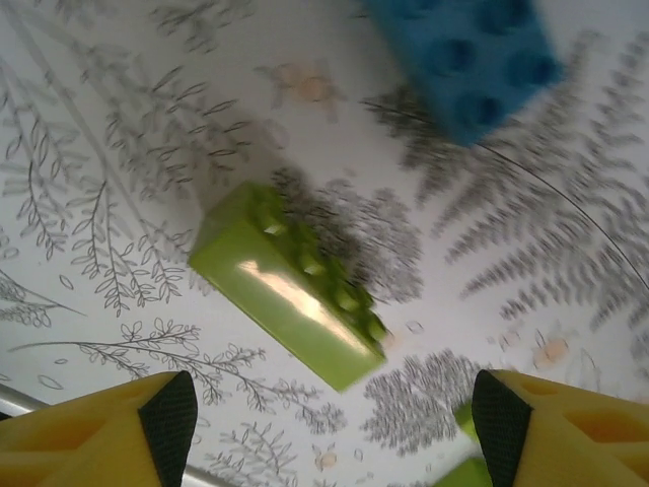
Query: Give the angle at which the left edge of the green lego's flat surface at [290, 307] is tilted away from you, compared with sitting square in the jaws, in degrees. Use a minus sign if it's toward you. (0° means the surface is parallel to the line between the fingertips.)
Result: -9
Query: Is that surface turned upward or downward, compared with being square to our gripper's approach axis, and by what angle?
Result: 0 deg
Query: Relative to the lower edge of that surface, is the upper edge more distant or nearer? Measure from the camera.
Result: nearer
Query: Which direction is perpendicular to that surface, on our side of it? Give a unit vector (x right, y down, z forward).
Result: (0.15, 0.43, -0.89)
